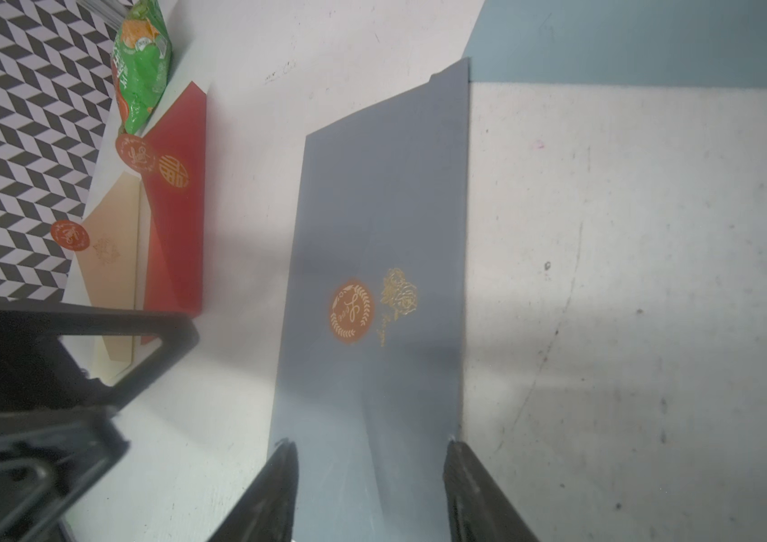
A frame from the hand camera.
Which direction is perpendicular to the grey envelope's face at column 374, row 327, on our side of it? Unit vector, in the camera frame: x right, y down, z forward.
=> x=-0.51, y=-0.22, z=-0.83
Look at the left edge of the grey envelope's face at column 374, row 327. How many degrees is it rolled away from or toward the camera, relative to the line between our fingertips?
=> Away from the camera by 36°.
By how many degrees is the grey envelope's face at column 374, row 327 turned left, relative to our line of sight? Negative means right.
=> 32
